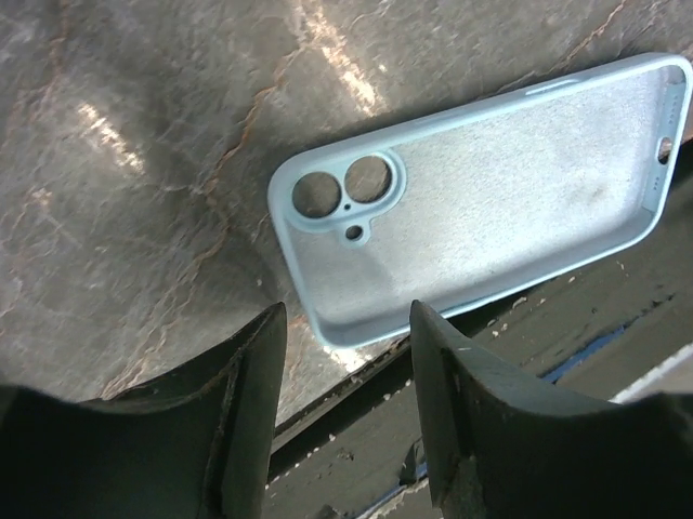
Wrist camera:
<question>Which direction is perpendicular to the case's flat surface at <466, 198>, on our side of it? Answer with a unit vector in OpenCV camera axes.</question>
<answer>[0.27, 0.47, -0.84]</answer>
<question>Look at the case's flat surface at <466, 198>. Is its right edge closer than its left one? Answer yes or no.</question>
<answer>no</answer>
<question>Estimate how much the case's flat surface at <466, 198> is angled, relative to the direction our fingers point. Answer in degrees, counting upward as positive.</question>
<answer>21</answer>
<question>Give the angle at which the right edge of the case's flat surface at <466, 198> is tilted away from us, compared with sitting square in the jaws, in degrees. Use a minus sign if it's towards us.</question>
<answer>17</answer>
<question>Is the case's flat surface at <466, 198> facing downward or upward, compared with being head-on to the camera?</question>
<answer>down</answer>
